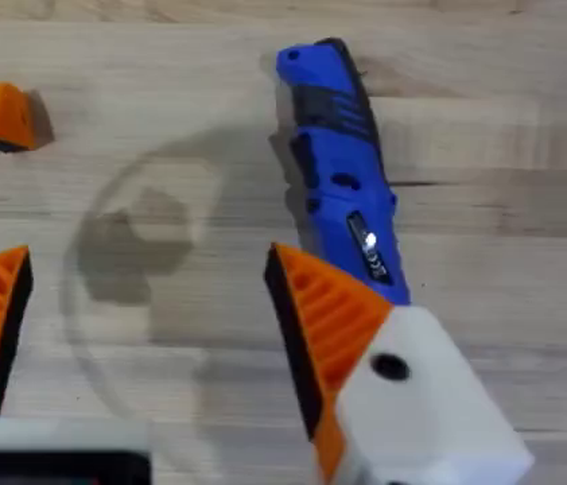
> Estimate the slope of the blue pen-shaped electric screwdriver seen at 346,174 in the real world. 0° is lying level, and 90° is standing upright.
4°
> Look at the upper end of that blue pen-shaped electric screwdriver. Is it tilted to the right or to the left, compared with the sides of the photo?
left
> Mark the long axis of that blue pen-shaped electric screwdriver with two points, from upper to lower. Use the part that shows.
310,39 and 381,308
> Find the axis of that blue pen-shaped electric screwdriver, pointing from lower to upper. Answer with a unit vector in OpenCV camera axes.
[-0.24, -0.97, -0.09]
